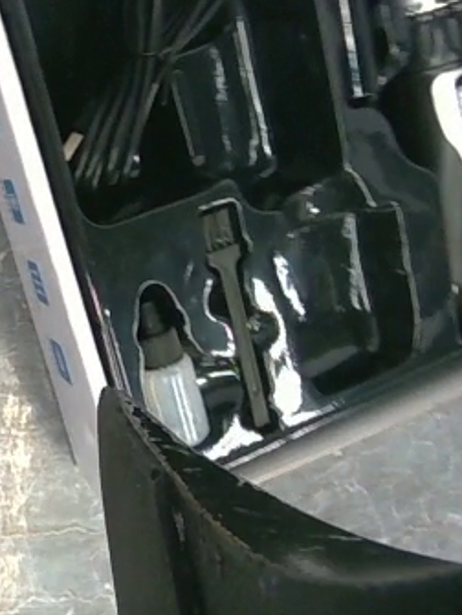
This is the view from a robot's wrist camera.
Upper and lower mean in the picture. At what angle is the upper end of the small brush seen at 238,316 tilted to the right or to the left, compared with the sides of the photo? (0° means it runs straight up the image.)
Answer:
12° to the left
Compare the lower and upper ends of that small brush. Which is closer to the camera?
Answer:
the upper end
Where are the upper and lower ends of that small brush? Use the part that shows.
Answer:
214,207 and 263,427
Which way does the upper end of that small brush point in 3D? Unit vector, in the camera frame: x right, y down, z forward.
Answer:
[-0.20, -0.94, -0.29]
